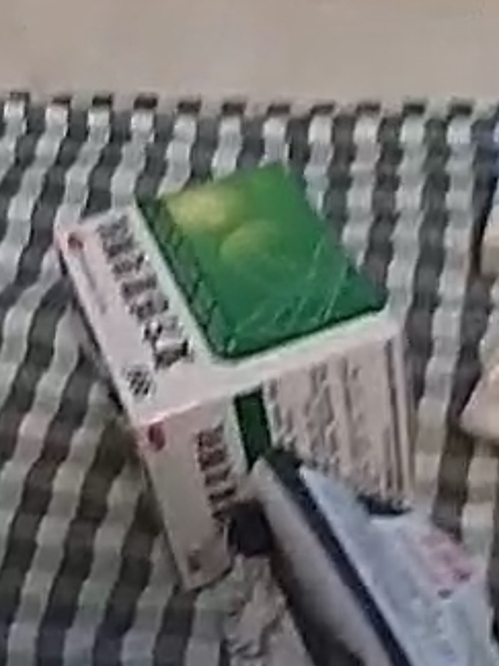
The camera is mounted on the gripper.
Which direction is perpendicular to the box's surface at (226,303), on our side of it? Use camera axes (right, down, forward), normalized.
[-0.13, -0.71, -0.70]
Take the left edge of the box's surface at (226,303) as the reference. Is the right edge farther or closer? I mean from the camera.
closer
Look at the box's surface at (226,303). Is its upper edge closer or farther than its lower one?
farther
